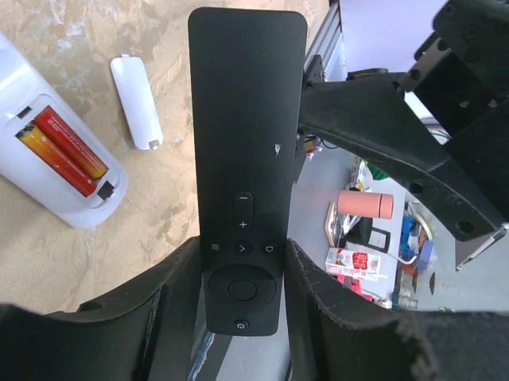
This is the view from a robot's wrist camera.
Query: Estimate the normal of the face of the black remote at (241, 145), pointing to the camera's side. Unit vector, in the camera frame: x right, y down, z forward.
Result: [-0.05, 0.43, -0.90]
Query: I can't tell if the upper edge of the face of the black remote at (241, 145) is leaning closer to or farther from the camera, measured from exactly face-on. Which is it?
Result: Closer.
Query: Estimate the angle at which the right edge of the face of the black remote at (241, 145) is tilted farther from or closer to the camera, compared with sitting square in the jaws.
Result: Closer by 3 deg.
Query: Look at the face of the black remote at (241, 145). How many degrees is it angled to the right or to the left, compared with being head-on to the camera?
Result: Left by 6 deg.
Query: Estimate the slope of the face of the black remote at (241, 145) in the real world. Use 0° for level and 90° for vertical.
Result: 66 deg.
